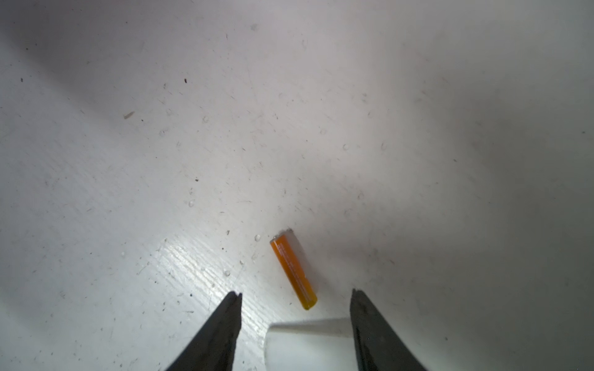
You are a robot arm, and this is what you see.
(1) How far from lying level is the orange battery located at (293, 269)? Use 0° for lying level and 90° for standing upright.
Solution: 2 degrees
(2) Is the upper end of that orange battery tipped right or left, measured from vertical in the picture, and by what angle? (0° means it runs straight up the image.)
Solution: 27 degrees left
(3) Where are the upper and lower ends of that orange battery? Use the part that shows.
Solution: (276, 236) and (312, 306)
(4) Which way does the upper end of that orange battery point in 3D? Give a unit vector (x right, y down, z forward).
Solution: x=-0.50, y=-0.86, z=0.11
